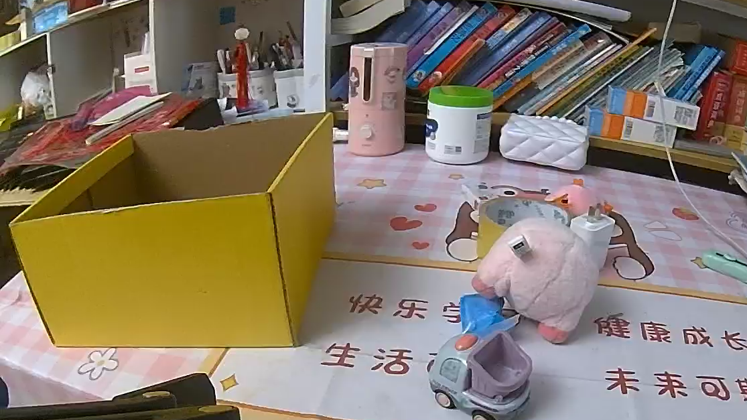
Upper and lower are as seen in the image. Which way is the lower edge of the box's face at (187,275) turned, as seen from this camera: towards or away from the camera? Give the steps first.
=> Normal (right, down, forward): (-0.09, 0.41, -0.91)
Result: Away
